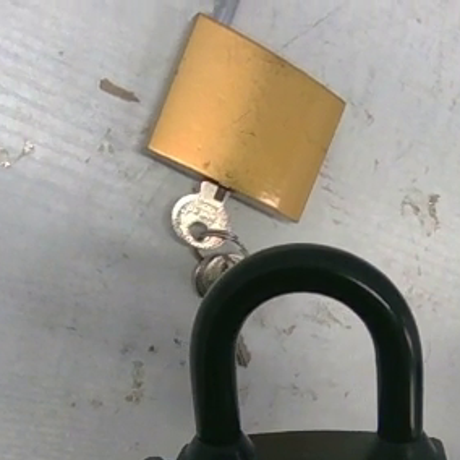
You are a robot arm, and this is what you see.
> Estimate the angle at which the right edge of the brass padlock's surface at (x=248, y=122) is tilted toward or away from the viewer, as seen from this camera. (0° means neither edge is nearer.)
away by 20 degrees
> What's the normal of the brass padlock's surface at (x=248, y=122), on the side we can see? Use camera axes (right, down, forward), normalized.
(0.32, 0.07, -0.94)
